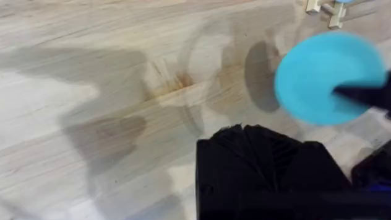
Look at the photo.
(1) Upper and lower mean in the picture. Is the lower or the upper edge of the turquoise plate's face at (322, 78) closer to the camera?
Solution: Upper
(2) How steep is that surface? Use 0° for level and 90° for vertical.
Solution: 47 degrees
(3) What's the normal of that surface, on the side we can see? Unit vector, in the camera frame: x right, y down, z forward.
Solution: (-0.32, 0.31, -0.89)
